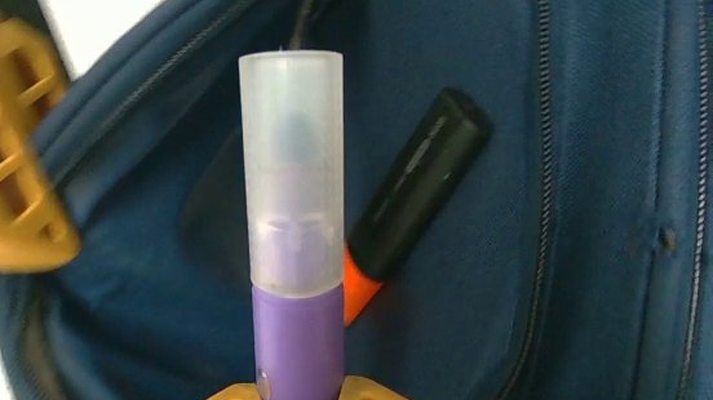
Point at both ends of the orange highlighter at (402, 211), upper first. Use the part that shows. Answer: (474, 98) and (335, 316)
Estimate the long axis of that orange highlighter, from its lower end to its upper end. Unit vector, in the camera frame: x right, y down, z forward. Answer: [0.41, -0.74, -0.53]
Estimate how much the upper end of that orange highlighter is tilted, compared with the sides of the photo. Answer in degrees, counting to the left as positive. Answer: -32
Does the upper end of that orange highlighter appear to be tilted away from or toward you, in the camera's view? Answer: toward me
